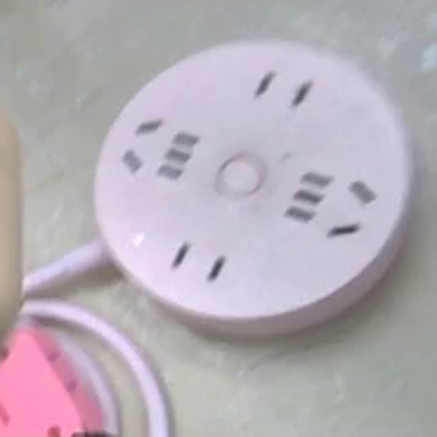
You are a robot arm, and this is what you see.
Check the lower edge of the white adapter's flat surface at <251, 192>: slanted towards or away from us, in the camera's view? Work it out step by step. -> Normal (right, down, forward): x=-0.16, y=-0.30, z=-0.94
Result: Towards
